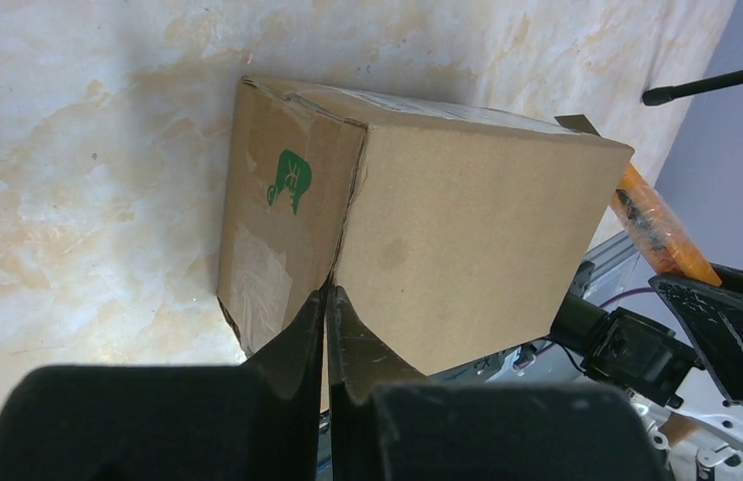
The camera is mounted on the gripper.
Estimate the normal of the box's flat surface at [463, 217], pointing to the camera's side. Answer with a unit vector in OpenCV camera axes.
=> [0.60, 0.41, -0.68]
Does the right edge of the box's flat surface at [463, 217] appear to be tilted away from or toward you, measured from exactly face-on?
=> Away
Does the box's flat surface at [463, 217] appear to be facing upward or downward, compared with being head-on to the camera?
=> Down
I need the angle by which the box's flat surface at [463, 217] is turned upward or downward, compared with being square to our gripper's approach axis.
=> 21° up
